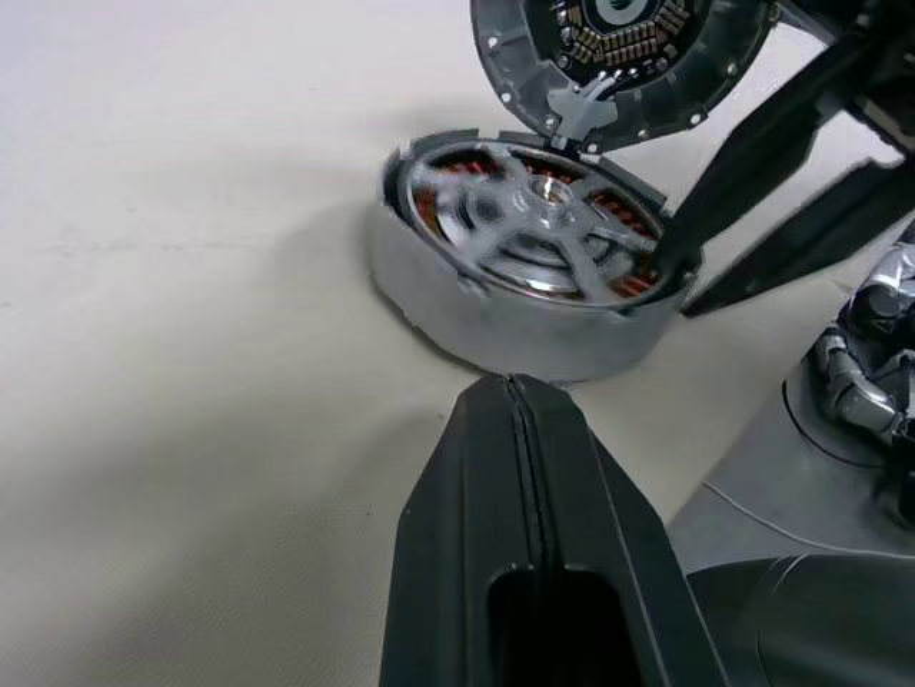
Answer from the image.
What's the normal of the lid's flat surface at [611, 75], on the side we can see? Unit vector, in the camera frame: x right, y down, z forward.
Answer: x=-0.40, y=0.71, z=-0.58
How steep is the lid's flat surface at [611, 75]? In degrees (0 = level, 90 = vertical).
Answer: 82 deg
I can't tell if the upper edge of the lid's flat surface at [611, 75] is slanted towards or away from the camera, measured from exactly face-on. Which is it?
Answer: Towards
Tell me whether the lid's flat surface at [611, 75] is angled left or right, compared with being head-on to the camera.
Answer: Left
